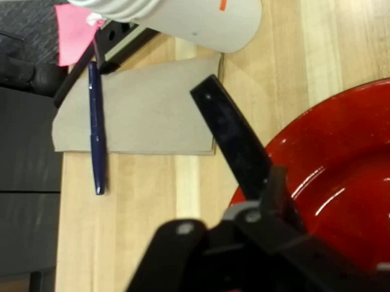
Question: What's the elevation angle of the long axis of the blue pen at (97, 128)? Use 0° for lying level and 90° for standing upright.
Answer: 1 deg

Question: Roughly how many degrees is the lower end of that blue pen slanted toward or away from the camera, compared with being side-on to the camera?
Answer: 23 deg toward the camera

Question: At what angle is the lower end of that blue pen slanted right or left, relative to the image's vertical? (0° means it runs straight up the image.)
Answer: 3 deg right

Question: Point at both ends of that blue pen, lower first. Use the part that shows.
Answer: (101, 194) and (94, 61)

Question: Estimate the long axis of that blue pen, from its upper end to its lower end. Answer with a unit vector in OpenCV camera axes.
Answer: x=0.12, y=0.94, z=-0.32

